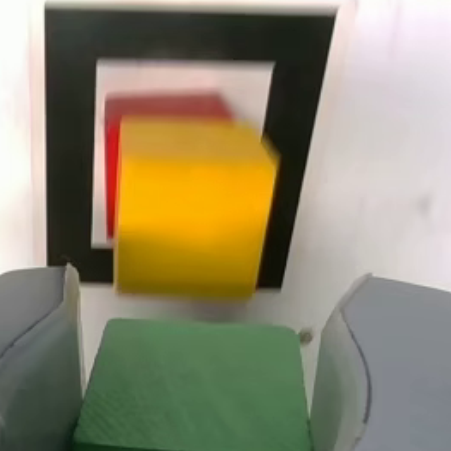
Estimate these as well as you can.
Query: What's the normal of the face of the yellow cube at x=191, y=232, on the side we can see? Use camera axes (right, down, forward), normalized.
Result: x=0.14, y=0.36, z=-0.92
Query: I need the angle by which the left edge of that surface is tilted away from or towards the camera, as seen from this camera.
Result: 6 degrees towards the camera
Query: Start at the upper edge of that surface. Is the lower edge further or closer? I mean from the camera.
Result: Further
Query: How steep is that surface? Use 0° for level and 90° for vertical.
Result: 3 degrees
